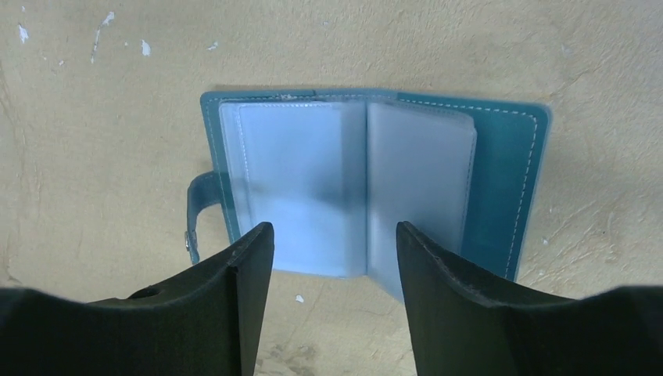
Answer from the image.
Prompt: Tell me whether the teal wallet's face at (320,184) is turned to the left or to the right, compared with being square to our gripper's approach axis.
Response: left

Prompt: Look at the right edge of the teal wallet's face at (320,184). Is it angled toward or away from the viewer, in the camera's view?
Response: toward

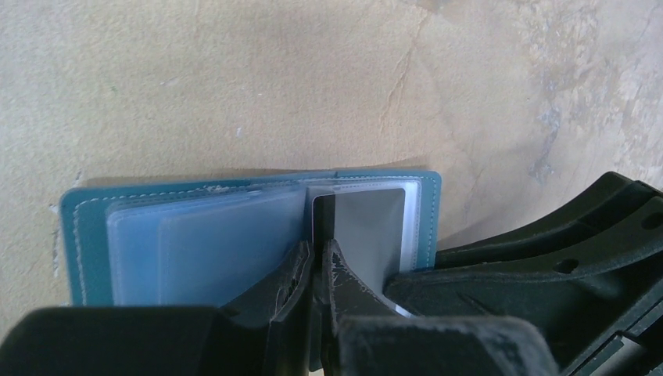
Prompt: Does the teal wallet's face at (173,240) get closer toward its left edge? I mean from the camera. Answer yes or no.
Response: yes

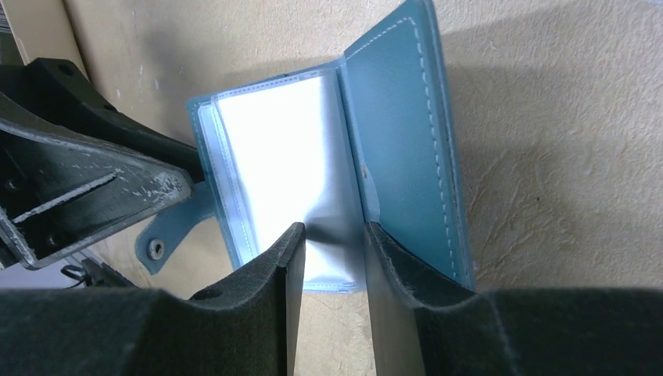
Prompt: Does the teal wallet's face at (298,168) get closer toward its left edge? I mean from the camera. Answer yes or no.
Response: no

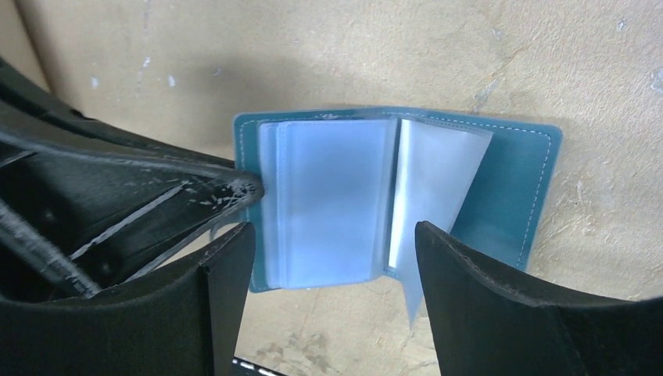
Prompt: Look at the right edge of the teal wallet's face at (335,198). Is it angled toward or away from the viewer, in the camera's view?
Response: away

